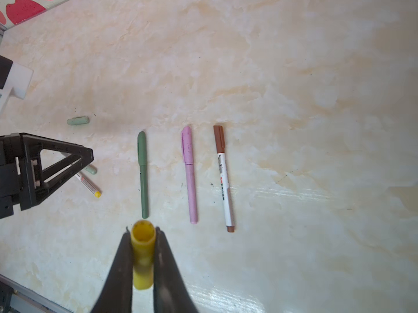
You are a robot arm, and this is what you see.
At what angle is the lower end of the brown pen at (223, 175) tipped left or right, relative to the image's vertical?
Right by 7 deg.
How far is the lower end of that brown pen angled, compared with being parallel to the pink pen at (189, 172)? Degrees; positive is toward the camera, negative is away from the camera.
1
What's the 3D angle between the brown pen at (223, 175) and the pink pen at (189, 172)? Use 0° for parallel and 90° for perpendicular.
1 deg.
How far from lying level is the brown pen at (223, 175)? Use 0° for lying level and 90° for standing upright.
1 deg.
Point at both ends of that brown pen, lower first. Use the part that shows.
(230, 232) and (217, 125)
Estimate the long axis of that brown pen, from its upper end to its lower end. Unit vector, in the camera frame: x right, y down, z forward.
x=0.09, y=0.99, z=-0.15
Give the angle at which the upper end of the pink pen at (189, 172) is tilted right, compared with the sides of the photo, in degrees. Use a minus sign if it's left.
-5
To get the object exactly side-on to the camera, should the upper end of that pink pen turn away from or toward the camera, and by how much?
Turn it toward the camera by 3 deg.
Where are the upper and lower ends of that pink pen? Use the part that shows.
(185, 126) and (194, 223)
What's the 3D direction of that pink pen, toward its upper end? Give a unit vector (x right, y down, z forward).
x=-0.10, y=-0.99, z=0.13
